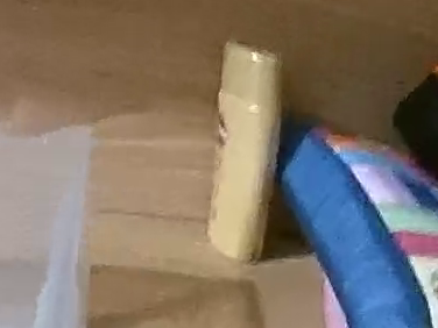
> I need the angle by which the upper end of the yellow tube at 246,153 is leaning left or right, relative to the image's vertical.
Right by 6°.
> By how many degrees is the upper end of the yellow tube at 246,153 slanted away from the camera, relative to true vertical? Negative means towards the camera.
-2
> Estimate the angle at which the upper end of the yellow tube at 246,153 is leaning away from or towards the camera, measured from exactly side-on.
Towards the camera by 18°.
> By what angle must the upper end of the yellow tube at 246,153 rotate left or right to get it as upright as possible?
0°.
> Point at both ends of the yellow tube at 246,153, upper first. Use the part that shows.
254,45 and 232,263
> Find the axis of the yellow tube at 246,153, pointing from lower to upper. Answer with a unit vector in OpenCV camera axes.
x=0.13, y=-0.94, z=-0.33
